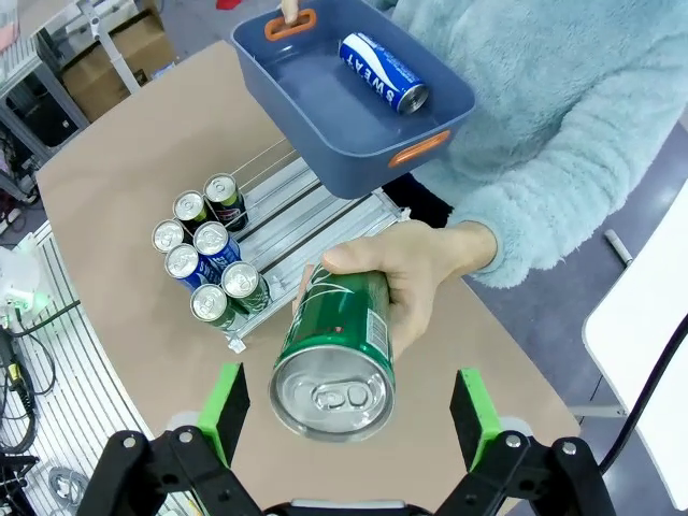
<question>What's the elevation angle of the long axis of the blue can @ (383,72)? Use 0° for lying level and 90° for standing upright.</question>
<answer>0°</answer>
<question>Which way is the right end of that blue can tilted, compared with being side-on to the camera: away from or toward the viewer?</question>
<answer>Toward the viewer</answer>
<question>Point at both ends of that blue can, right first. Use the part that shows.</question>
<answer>(420,106) and (344,39)</answer>
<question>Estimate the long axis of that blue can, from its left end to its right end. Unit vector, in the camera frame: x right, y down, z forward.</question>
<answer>(0.60, 0.76, -0.25)</answer>
